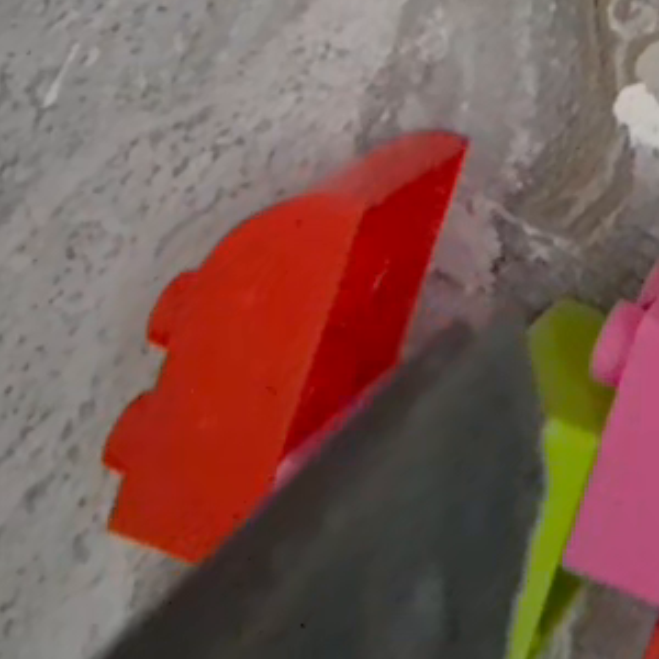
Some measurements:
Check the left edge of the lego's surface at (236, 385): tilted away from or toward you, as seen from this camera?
away

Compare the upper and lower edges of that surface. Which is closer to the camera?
upper

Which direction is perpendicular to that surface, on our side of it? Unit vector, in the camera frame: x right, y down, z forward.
(-0.48, 0.29, -0.83)

